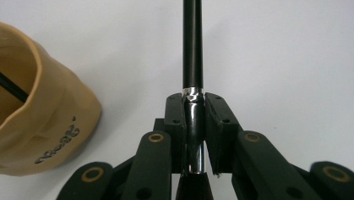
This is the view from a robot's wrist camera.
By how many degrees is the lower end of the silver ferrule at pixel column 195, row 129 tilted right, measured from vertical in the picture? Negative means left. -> 1
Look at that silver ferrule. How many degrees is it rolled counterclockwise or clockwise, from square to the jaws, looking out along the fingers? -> 0 degrees.
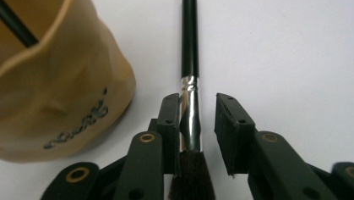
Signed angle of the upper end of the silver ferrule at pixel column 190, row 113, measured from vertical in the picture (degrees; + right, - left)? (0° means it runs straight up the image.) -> 0
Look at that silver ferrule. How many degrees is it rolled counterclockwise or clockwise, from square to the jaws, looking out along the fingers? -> 2 degrees clockwise.
